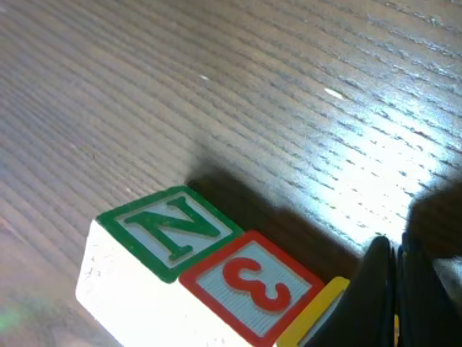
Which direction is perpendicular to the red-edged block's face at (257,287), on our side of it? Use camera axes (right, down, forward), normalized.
(0.21, -0.78, -0.58)
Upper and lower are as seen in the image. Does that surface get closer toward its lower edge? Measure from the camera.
yes
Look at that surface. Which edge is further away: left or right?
the right edge
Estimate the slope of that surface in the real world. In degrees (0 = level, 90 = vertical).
87°
